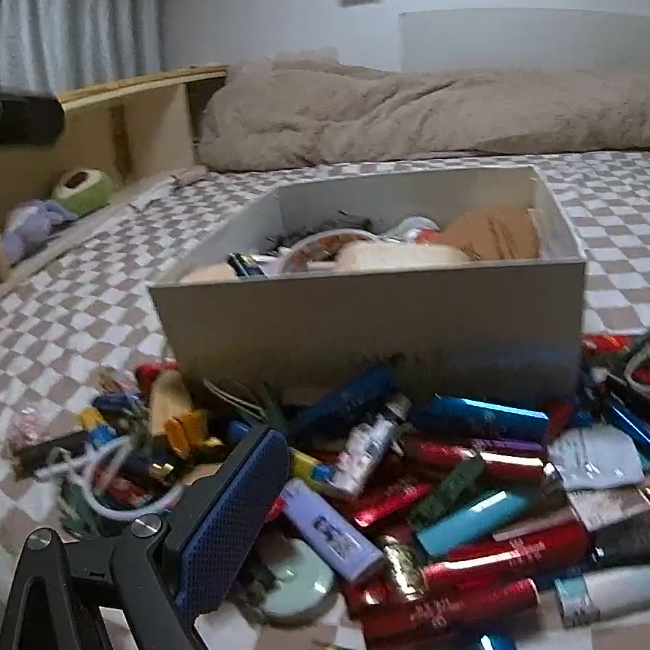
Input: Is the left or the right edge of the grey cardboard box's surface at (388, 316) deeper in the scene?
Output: Left.
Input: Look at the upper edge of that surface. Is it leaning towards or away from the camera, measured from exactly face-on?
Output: Towards.
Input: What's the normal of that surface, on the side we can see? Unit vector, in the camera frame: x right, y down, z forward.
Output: [-0.28, 0.50, -0.82]
